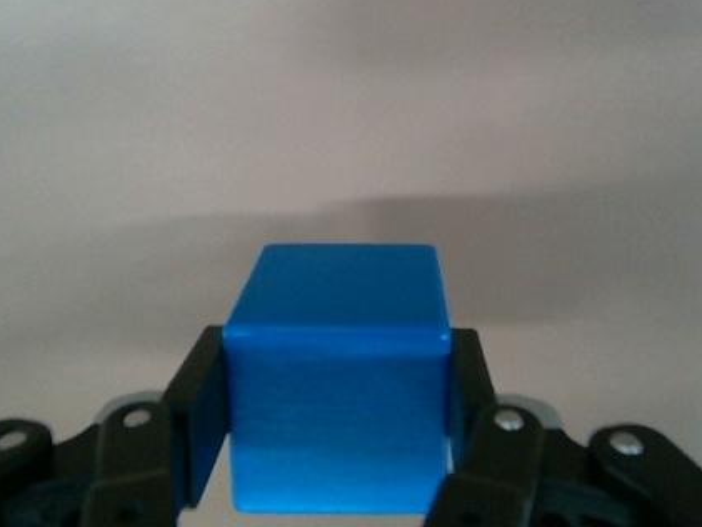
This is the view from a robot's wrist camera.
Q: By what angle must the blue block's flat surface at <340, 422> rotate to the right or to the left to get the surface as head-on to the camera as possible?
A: turn it 4 degrees to the right
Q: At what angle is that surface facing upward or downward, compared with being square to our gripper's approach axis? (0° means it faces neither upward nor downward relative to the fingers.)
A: 3 degrees downward
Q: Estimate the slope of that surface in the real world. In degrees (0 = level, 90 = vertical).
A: 6 degrees
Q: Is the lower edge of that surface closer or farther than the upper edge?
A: farther
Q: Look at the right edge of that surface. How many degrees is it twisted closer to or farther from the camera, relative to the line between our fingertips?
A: 0 degrees
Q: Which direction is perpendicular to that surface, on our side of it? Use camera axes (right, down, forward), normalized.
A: (-0.05, 0.36, -0.93)
